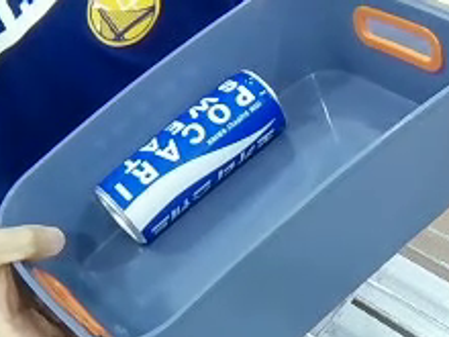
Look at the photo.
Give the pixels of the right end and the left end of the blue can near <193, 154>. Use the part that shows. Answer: <270, 89> and <118, 222>
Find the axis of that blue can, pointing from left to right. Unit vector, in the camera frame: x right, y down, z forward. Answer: (0.72, -0.66, 0.21)
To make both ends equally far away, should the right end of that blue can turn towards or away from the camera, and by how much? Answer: turn it 11° towards the camera
